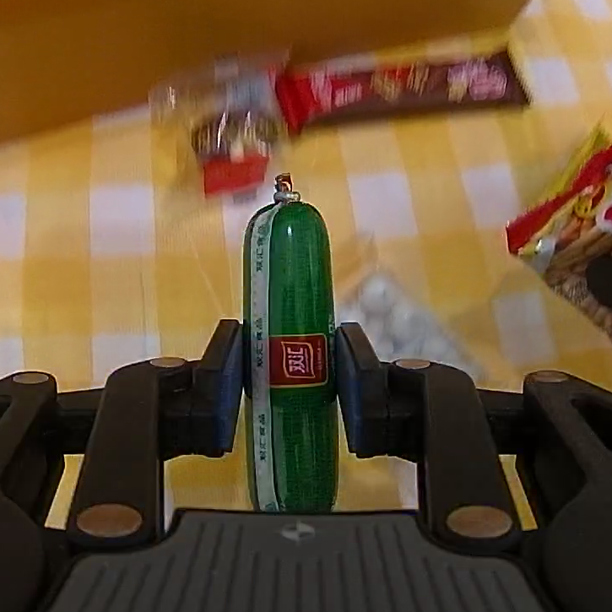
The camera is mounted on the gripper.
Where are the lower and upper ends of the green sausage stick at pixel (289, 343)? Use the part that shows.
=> (292, 512) and (288, 174)
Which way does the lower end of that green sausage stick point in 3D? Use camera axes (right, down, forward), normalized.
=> (0.02, 1.00, -0.07)
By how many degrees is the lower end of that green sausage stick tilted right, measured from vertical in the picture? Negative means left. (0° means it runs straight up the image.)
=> 1
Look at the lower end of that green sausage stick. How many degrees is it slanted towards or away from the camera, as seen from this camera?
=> Towards by 1 deg
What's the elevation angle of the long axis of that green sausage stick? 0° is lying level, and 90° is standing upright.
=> 9 deg
